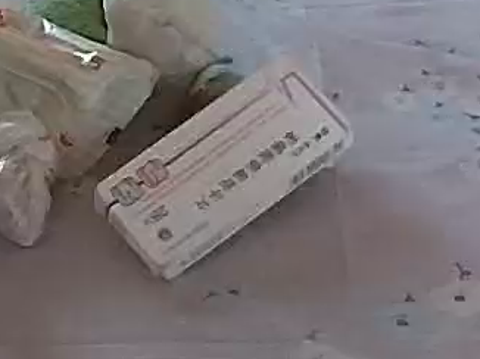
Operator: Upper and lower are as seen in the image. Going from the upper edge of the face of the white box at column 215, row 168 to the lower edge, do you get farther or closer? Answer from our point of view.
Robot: closer
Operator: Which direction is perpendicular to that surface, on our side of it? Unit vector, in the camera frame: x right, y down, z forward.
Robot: (-0.01, -0.39, -0.92)
